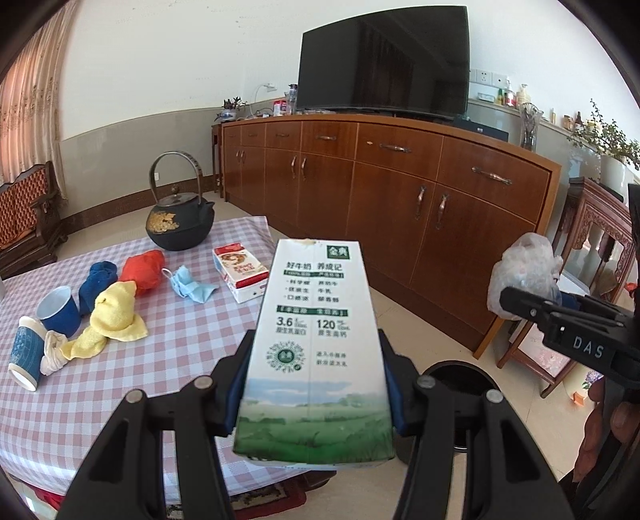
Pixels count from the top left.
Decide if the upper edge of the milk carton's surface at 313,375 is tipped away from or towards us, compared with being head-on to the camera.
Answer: away
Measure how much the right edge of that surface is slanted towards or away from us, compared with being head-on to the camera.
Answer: 3 degrees away
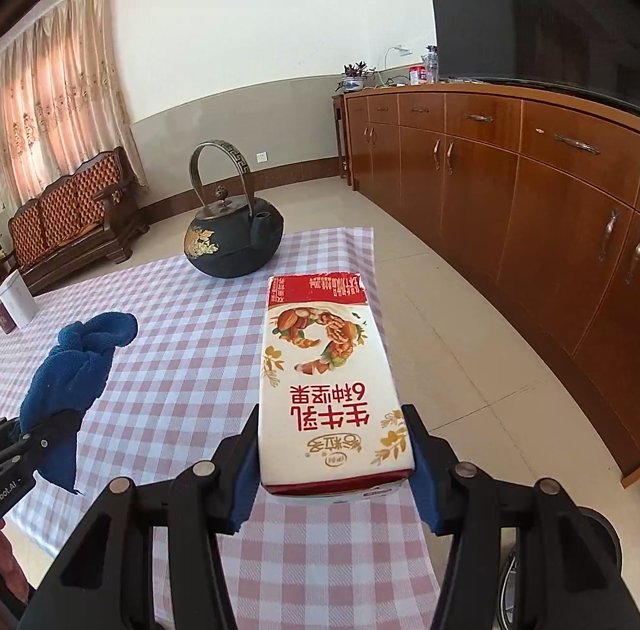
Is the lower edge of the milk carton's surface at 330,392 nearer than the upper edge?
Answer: yes
